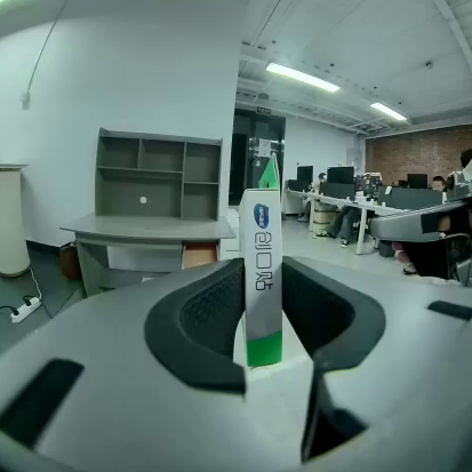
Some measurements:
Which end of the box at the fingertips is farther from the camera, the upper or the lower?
the lower end
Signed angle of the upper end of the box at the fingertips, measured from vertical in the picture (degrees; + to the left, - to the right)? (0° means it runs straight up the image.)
1
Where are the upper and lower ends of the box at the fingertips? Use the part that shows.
(261, 188) and (263, 367)
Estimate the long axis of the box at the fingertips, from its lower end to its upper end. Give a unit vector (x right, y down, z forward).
x=-0.01, y=-1.00, z=-0.10
